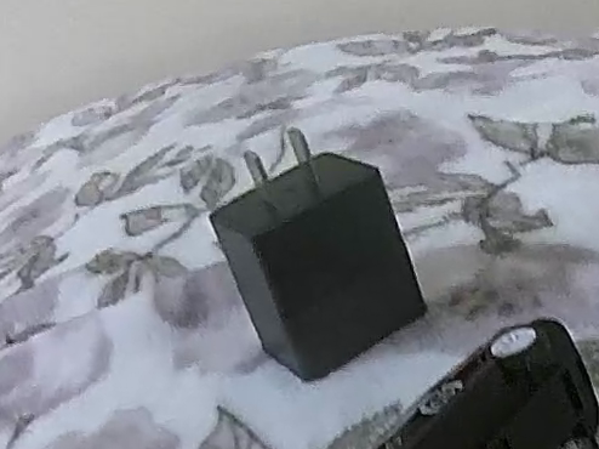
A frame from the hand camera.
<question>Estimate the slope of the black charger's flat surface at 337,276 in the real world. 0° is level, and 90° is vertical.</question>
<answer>83 degrees</answer>
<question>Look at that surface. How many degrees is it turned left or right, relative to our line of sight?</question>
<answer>29 degrees right</answer>
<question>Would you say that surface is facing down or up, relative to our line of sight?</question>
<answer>Down</answer>
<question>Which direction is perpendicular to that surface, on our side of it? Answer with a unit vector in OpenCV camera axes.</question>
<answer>[0.44, 0.19, -0.88]</answer>
